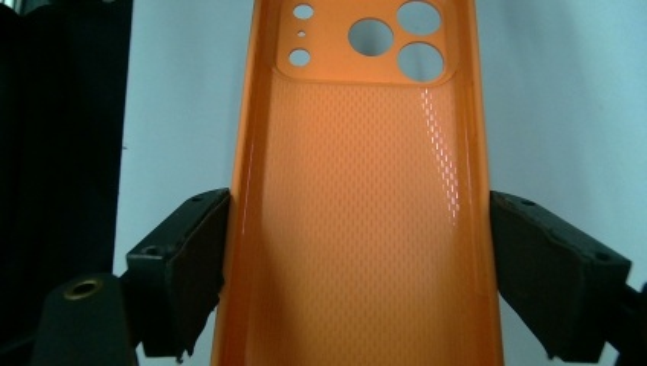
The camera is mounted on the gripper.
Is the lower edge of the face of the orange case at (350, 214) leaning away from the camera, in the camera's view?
No

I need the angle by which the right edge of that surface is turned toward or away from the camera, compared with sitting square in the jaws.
1° toward

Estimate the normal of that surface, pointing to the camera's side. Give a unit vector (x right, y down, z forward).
[-0.02, -0.27, -0.96]

